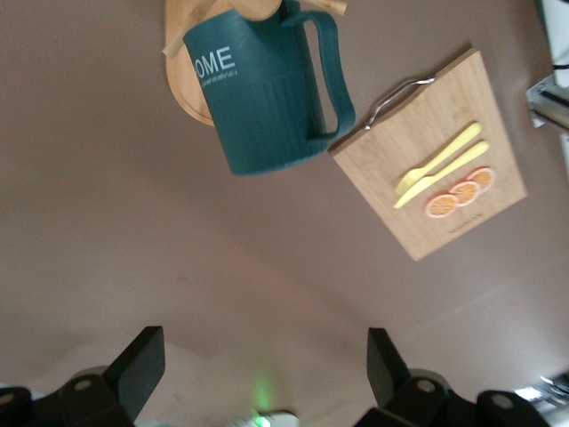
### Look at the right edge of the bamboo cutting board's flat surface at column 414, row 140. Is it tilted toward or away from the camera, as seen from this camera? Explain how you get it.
Normal (right, down, forward): (0.16, 0.60, -0.78)
Result: away

